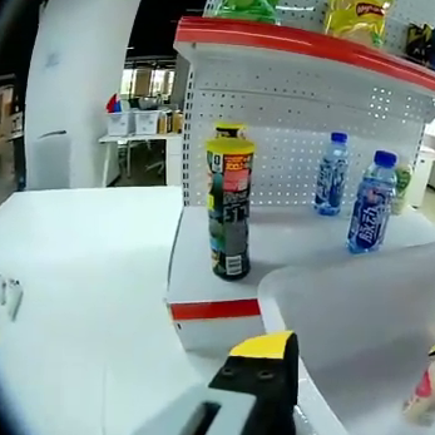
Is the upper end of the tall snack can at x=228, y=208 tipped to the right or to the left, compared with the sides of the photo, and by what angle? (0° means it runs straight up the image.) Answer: To the left by 1 deg.
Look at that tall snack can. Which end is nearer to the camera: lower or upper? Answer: The upper end.
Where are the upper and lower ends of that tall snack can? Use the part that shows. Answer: x=230, y=138 and x=232, y=279
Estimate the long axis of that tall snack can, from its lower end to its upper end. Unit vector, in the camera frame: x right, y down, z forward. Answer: (-0.04, -0.88, -0.47)
